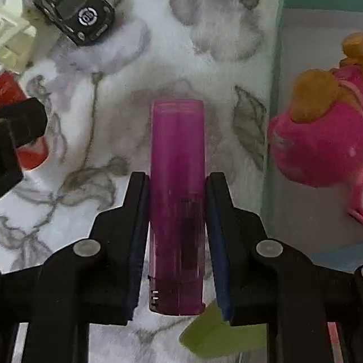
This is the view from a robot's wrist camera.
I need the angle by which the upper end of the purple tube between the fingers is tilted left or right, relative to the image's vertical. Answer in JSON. {"direction": "none", "degrees": 0}
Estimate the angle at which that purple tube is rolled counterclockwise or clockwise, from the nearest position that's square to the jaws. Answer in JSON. {"direction": "none", "degrees": 0}
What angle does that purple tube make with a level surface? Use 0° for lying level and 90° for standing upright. 6 deg
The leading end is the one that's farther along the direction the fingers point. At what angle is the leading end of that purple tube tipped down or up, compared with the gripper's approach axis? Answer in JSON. {"direction": "up", "degrees": 60}
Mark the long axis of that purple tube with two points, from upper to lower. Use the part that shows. (177, 99) and (176, 314)
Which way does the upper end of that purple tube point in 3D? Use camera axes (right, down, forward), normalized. [0.00, -1.00, 0.01]
